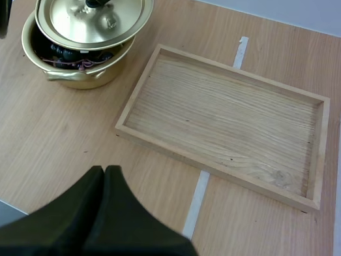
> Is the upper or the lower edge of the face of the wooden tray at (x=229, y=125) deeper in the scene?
the upper edge
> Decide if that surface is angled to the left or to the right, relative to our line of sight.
to the right
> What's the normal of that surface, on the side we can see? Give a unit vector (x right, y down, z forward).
[0.09, -0.38, -0.92]
